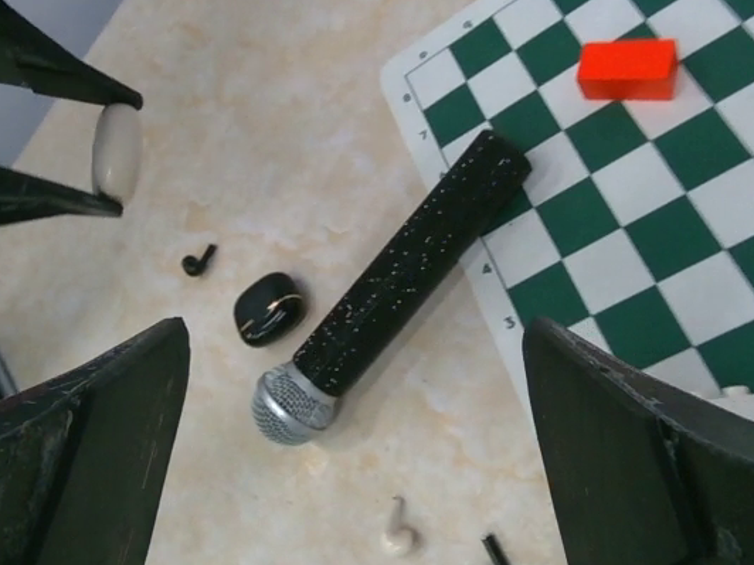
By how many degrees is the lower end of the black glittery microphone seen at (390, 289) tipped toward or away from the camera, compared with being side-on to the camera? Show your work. Ends: lower (266, 436); upper (512, 145)
Axis, upper to lower (right, down, forward): x=-0.64, y=0.76, z=0.09
Result: 6 deg away
